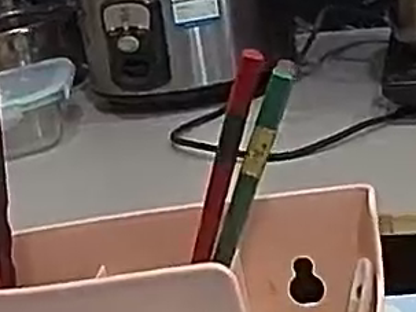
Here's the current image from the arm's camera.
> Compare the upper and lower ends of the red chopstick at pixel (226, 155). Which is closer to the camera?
the upper end
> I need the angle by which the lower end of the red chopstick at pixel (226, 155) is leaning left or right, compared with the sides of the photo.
14 deg left
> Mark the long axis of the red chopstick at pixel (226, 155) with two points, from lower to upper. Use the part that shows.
(199, 263) and (254, 48)
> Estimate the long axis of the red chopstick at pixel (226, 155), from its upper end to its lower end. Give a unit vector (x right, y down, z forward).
x=-0.20, y=0.87, z=0.45
